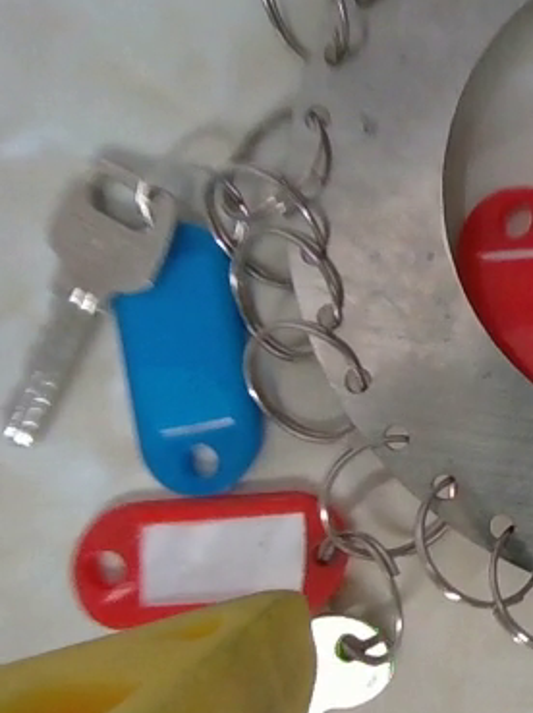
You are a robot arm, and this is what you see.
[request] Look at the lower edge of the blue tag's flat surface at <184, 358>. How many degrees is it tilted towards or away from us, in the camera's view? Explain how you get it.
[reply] Normal (right, down, forward): [-0.44, -0.03, -0.90]
Result: 2 deg towards
